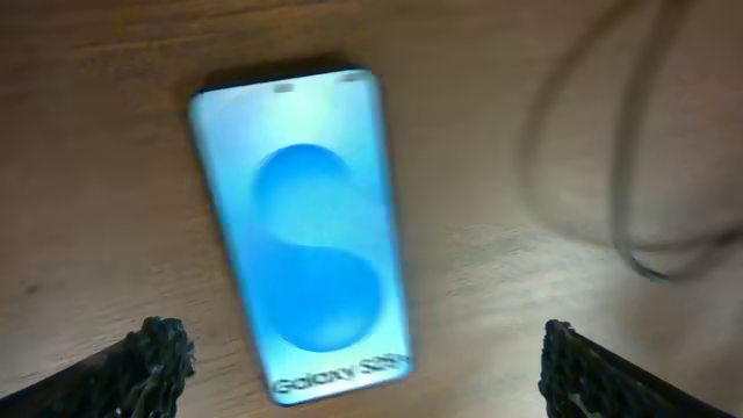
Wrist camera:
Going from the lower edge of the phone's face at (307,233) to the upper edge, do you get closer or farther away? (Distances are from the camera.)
closer

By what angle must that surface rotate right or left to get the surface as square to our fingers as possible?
turn it left by 10 degrees

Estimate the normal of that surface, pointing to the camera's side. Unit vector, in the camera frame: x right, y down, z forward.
x=0.17, y=0.28, z=-0.94

